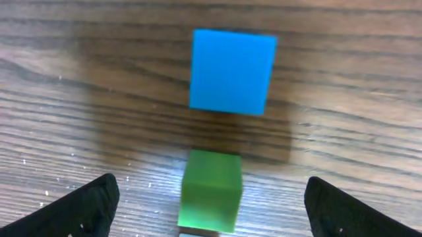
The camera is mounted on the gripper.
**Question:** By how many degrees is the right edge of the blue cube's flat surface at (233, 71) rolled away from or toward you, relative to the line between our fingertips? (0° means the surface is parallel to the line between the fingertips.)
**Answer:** 4 degrees toward

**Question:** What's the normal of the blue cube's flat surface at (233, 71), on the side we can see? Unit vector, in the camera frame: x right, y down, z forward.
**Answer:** (-0.09, 0.31, -0.95)

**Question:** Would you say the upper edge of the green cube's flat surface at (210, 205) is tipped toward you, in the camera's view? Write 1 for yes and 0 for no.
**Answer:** 1

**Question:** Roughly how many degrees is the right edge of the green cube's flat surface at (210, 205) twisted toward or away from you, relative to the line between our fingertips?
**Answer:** 0 degrees

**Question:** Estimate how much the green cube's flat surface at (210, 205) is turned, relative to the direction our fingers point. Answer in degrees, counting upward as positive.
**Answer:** 9

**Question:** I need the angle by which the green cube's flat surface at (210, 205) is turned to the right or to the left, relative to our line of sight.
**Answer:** 1 degree left

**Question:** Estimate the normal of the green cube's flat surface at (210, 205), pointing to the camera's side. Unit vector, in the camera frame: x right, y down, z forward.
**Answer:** (-0.01, 0.32, -0.95)

